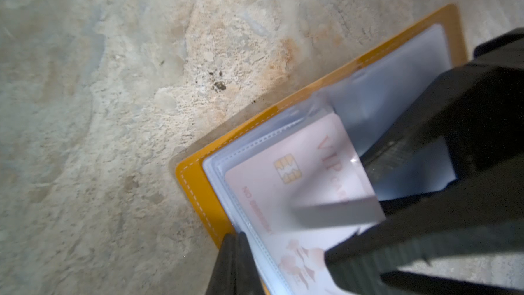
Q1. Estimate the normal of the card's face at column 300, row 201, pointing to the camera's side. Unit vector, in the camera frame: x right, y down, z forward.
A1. (-0.04, 0.27, -0.96)

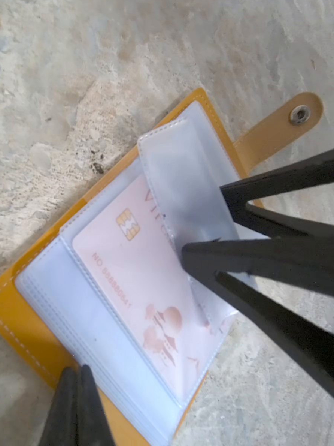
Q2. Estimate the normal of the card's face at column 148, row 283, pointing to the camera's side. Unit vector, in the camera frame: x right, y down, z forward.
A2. (0.72, -0.17, -0.67)

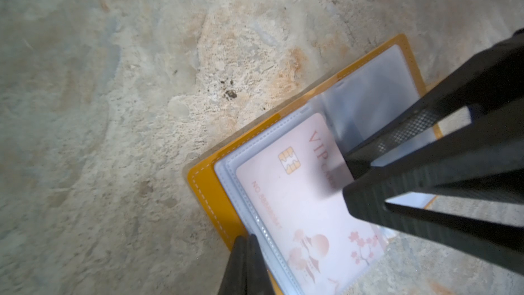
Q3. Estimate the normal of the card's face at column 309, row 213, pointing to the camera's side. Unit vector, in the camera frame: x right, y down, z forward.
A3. (0.29, 0.01, -0.96)

